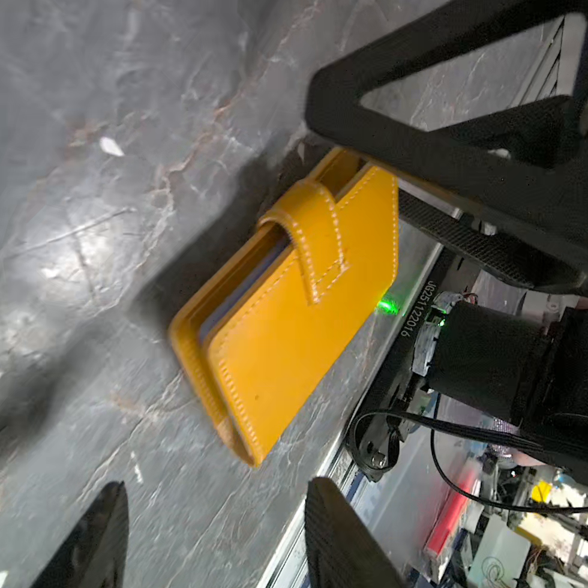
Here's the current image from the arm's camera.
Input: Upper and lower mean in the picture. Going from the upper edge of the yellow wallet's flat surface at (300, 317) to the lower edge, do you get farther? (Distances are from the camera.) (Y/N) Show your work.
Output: Normal (right, down, forward): (0.75, 0.31, -0.58)
Result: Y
